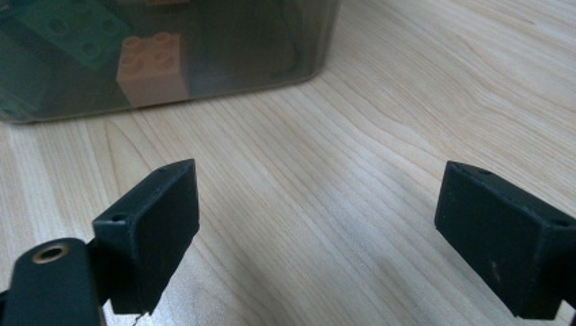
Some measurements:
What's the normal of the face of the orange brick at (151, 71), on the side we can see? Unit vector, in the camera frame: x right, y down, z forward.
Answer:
x=0.22, y=0.80, z=-0.55
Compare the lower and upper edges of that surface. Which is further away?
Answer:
Lower
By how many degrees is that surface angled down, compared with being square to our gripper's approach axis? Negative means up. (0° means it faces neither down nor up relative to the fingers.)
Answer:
37
